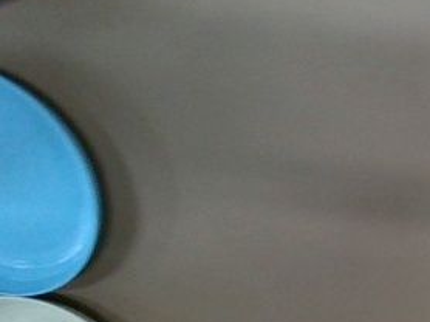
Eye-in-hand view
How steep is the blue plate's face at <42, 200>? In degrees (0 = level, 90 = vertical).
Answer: 9 deg
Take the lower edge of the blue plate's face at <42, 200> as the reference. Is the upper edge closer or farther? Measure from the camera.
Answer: closer
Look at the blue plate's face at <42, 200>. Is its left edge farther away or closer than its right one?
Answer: farther away
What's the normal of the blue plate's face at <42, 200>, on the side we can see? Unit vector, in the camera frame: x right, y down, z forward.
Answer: x=-0.60, y=0.21, z=-0.77
